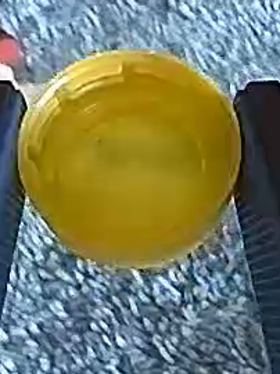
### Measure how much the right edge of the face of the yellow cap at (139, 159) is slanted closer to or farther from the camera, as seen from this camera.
7° closer

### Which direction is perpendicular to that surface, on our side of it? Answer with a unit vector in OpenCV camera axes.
x=-0.12, y=0.01, z=-0.99

